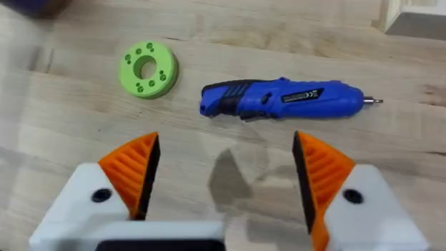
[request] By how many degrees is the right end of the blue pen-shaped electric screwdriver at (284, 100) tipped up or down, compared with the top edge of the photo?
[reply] Down by 1°
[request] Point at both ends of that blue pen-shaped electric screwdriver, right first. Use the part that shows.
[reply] (382, 101) and (200, 98)
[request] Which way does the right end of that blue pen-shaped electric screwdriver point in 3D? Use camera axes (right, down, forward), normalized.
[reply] x=0.98, y=0.04, z=-0.22
